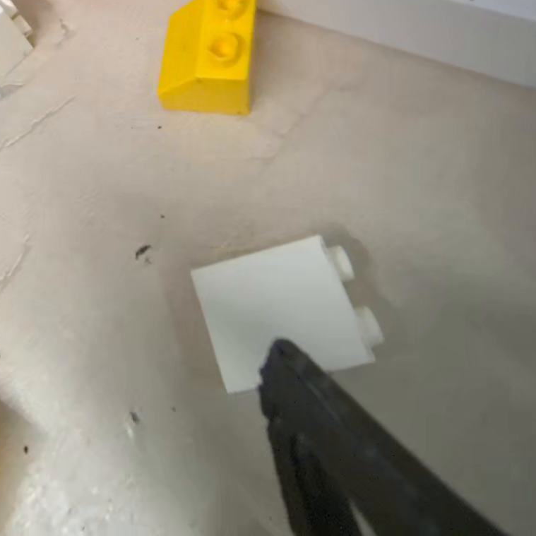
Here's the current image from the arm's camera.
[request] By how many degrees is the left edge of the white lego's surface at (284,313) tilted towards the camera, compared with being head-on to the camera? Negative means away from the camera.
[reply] 2
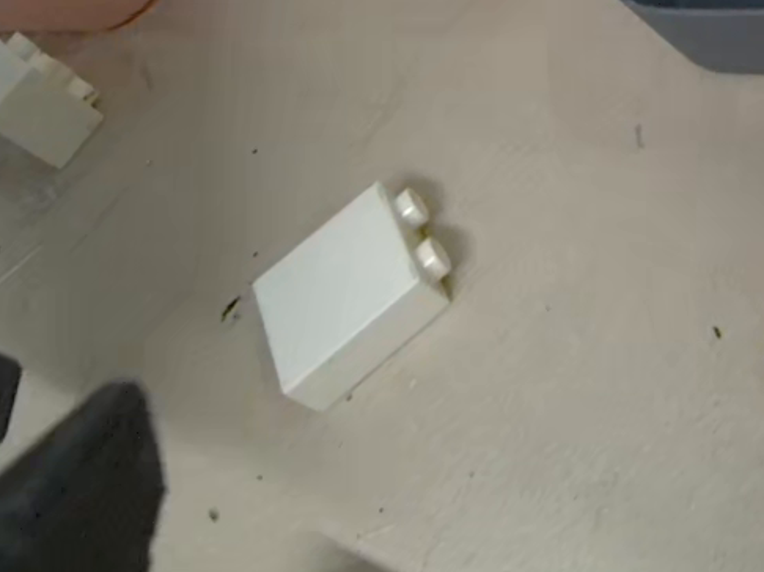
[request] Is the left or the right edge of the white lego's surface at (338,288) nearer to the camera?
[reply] The right edge
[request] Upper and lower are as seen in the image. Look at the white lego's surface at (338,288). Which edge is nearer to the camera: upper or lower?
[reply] The lower edge
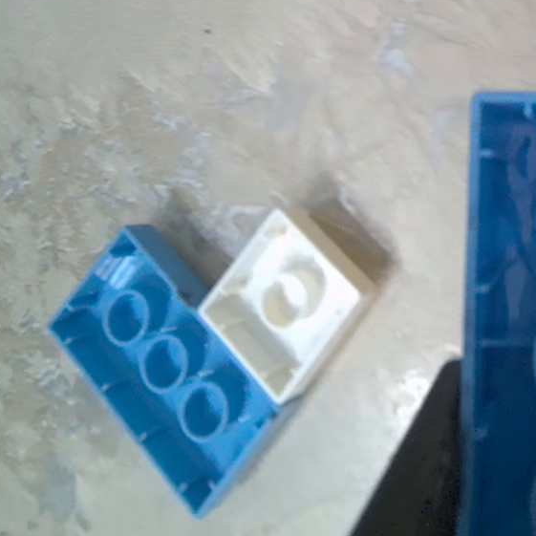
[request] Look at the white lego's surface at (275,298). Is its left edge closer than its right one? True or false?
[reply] False
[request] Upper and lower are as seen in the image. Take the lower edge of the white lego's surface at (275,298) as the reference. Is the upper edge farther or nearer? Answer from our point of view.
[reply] Nearer
